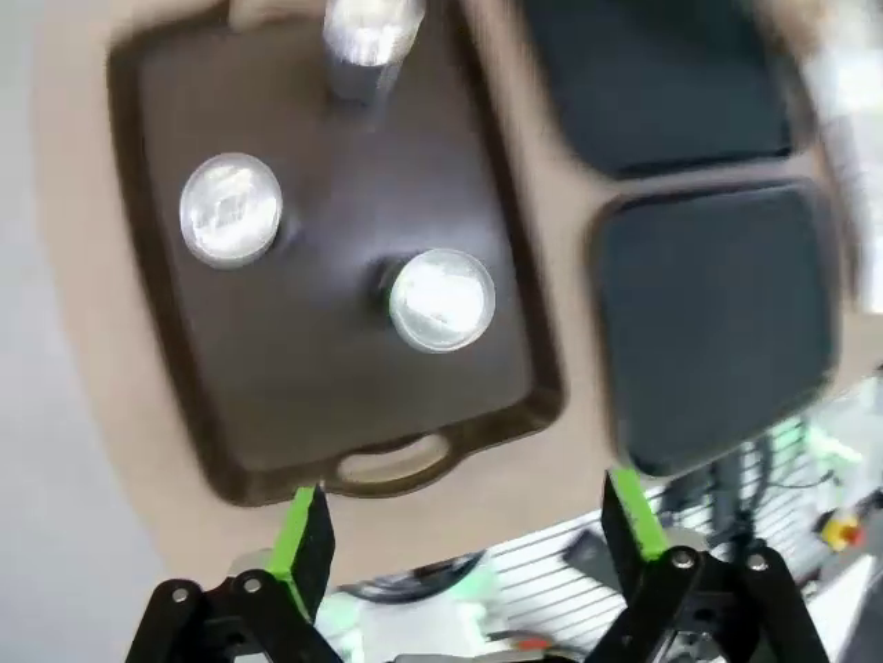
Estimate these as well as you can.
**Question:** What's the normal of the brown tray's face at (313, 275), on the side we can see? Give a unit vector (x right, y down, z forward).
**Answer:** x=0.19, y=0.14, z=-0.97

